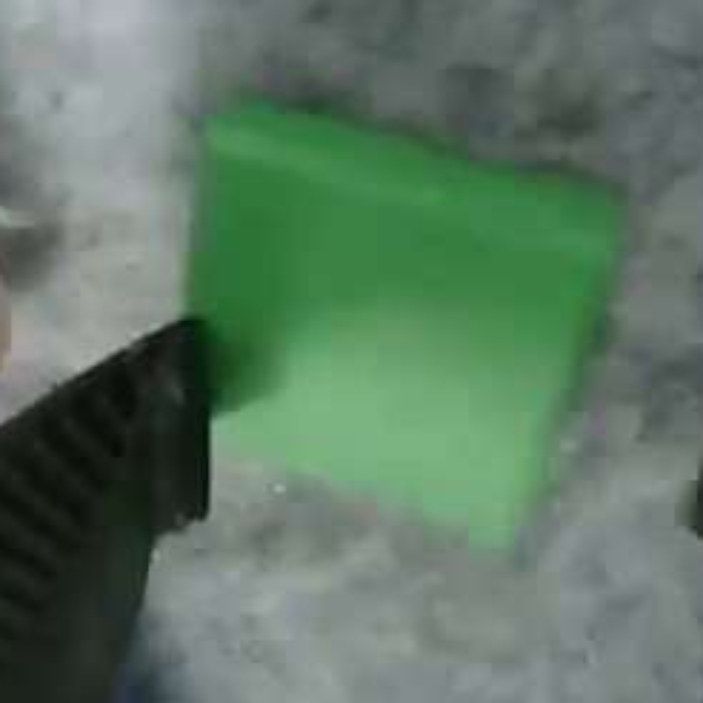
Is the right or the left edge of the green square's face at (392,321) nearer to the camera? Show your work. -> Normal (right, down, forward): (-0.25, 0.61, -0.75)
Result: The right edge.
